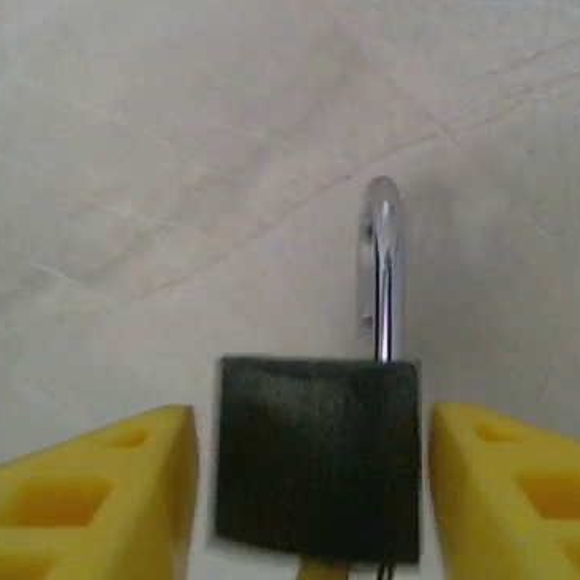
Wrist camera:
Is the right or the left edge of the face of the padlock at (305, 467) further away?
Left.
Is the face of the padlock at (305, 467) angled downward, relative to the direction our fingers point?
Nope.
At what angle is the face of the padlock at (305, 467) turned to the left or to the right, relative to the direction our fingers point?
17° left.
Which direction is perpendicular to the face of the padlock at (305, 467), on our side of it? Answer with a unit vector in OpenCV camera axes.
[-0.27, -0.05, -0.96]
